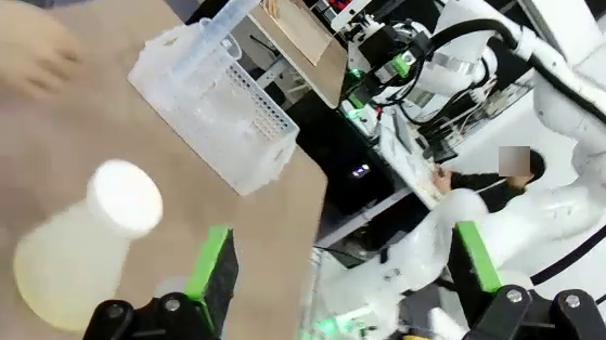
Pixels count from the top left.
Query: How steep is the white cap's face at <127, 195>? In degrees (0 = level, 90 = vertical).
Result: 5 degrees
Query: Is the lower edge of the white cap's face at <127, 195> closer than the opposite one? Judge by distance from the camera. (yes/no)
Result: yes
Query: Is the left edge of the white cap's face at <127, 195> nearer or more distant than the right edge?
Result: nearer
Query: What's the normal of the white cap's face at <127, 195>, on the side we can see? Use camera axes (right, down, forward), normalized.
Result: (0.71, -0.50, -0.49)
